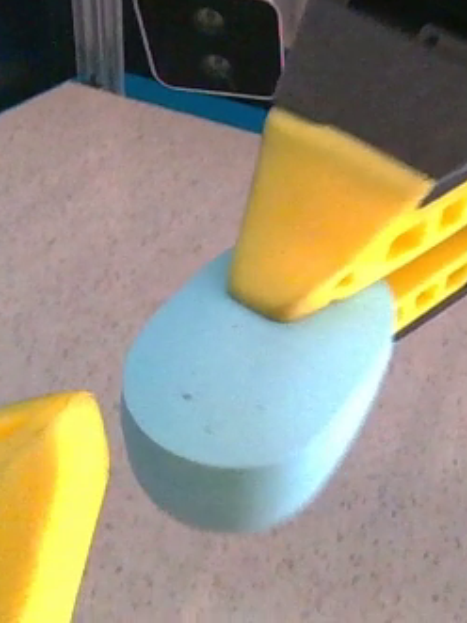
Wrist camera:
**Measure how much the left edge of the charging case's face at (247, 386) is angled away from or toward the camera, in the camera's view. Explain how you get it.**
Normal (right, down, forward): [0.05, -0.68, -0.73]
Result: toward the camera by 4 degrees

